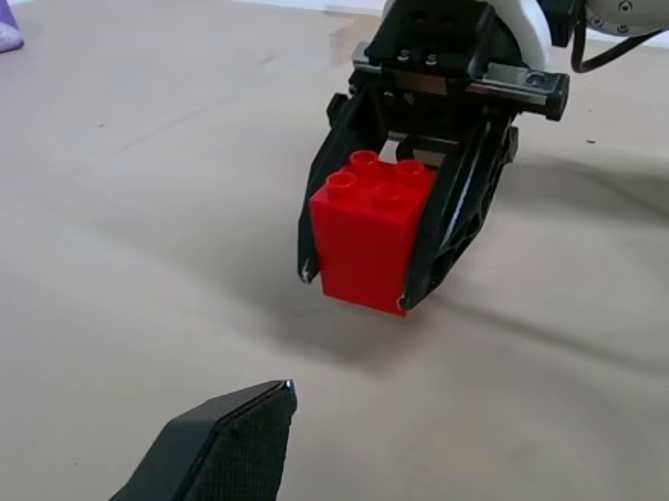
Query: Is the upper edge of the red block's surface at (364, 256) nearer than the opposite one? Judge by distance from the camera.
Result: yes
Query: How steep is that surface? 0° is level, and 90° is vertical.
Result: 80°
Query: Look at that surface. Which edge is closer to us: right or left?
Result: right
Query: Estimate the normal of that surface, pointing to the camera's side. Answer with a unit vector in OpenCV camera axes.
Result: x=-0.45, y=0.62, z=-0.65
